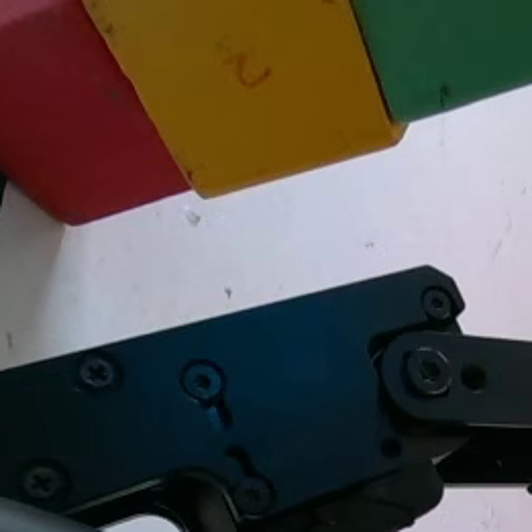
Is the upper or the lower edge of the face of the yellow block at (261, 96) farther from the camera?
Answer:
Lower.
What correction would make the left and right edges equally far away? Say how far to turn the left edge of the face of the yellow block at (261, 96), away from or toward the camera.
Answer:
Turn it 19 deg toward the camera.
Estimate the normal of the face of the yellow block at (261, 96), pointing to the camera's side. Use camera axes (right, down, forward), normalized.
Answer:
[-0.28, 0.59, -0.76]
